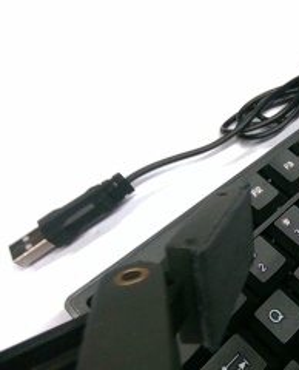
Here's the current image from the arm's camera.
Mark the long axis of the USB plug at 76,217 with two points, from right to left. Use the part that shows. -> 128,182 and 13,259
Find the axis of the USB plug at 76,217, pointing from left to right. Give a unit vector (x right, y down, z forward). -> x=0.78, y=-0.62, z=0.10
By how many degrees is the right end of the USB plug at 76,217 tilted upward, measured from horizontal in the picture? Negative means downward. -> 34
